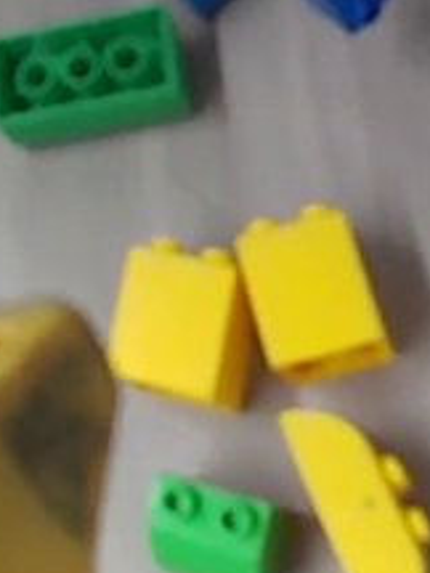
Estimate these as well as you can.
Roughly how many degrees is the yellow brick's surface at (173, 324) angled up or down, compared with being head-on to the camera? 13° up
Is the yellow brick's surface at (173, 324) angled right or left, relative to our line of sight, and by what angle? 17° left
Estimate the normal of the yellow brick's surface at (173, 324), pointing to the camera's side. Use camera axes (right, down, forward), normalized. x=-0.25, y=-0.25, z=-0.93
